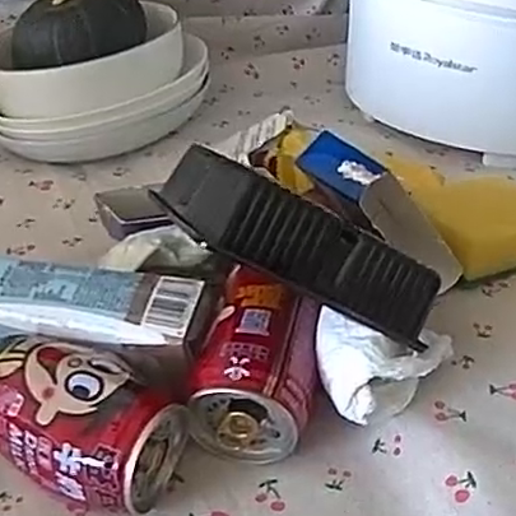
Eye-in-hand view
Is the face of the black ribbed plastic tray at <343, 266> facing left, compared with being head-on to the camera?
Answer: no
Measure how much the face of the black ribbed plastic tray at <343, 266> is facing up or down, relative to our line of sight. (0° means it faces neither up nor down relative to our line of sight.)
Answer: 2 degrees down
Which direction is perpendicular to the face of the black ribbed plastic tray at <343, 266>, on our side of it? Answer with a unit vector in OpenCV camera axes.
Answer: (0.46, 0.02, -0.89)
